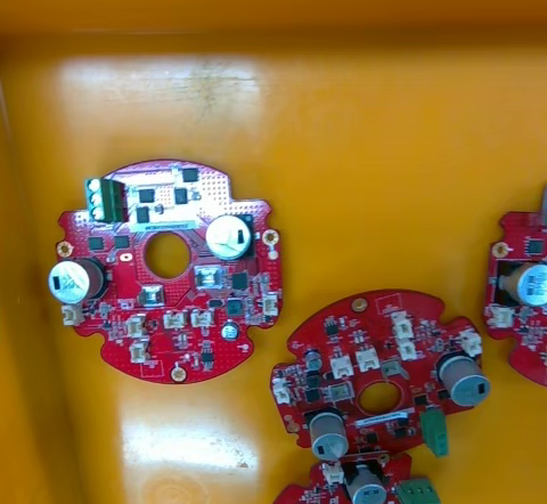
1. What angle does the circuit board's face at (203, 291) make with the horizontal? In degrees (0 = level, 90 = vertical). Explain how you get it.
Normal (right, down, forward): x=-0.03, y=0.06, z=-1.00
Up: x=0.01, y=0.20, z=-0.98
Result: 9°
